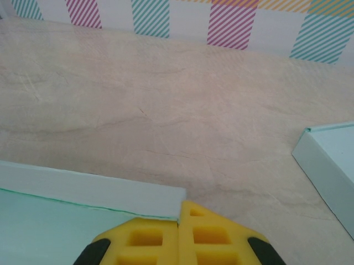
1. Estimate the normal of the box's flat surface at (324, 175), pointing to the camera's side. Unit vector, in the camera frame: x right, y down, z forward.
(-0.98, 0.10, -0.17)
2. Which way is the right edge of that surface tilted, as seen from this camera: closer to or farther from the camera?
closer to the camera
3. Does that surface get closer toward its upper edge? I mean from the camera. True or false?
true
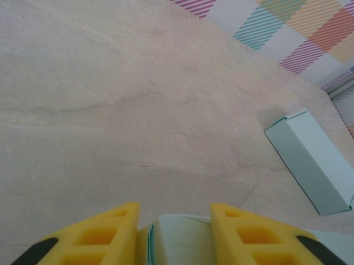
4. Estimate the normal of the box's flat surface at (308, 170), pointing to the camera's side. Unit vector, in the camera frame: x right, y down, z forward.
(-0.71, 0.19, -0.68)
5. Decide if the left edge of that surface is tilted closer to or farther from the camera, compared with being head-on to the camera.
farther from the camera
